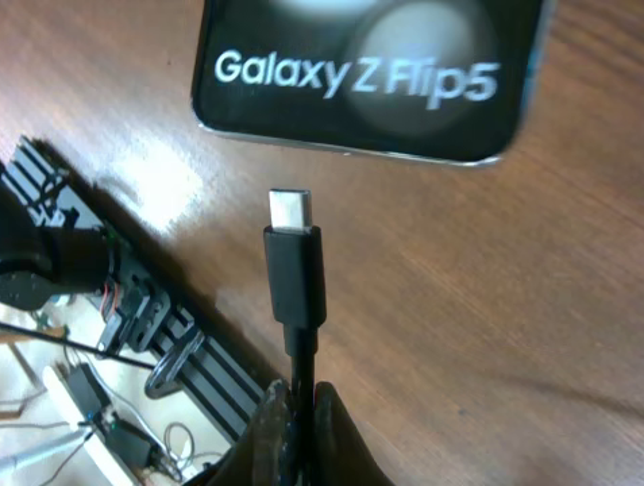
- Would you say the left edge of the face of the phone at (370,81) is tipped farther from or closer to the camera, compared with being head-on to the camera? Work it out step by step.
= Normal (right, down, forward): [-0.33, 0.03, -0.94]
Result: Farther.
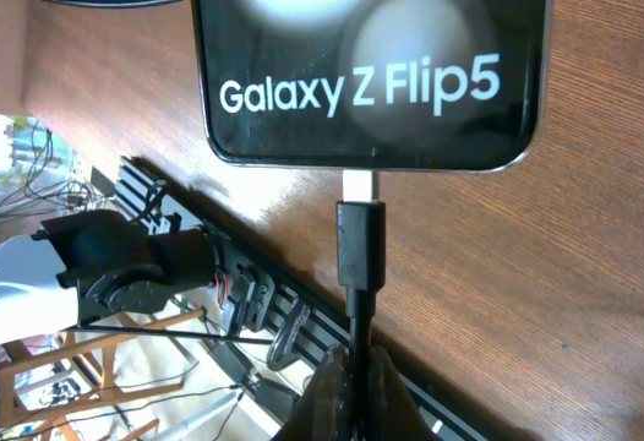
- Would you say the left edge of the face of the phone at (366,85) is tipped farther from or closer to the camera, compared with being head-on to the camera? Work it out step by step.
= Normal (right, down, forward): [-0.52, 0.23, -0.82]
Result: Farther.
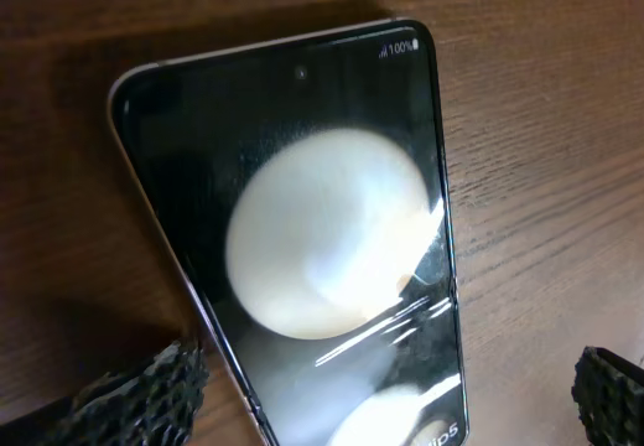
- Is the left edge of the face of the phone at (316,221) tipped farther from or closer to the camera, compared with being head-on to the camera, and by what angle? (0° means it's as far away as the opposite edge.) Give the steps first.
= Normal (right, down, forward): [0.40, 0.31, -0.86]
Result: 24 degrees closer.
